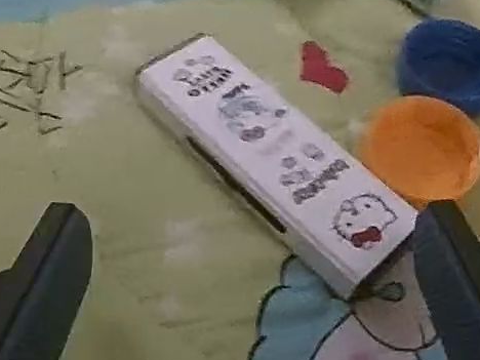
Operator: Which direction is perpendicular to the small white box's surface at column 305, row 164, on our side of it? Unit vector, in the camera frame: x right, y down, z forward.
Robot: [0.05, -0.50, -0.87]
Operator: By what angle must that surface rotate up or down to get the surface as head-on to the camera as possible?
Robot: Turn it down by 32 degrees
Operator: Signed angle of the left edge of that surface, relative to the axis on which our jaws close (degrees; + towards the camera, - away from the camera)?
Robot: 3
